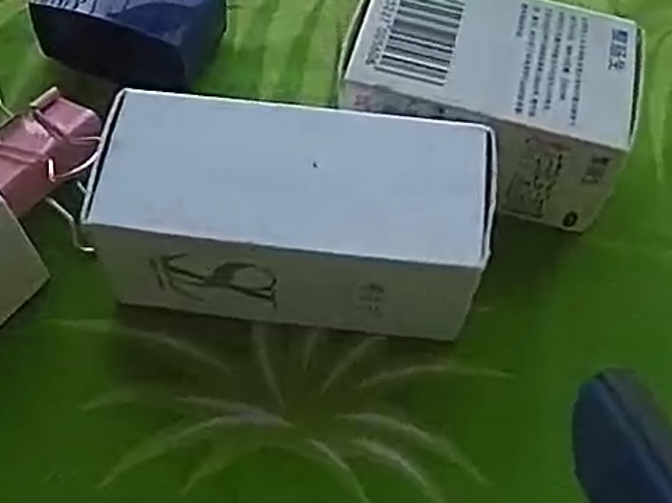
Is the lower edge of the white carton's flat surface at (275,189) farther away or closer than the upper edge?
closer
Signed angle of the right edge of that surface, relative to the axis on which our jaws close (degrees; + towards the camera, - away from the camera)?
3
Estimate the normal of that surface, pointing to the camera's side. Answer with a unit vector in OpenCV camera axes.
(0.02, -0.43, -0.90)
